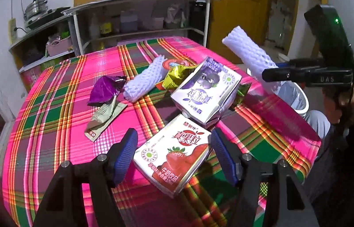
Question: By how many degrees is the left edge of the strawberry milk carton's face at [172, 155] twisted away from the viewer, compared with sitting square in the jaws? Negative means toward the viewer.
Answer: 0

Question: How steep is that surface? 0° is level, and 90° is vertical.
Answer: 5°.

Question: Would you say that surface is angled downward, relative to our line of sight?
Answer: No.

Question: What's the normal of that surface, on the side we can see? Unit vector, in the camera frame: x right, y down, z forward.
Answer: [0.02, -0.62, -0.78]

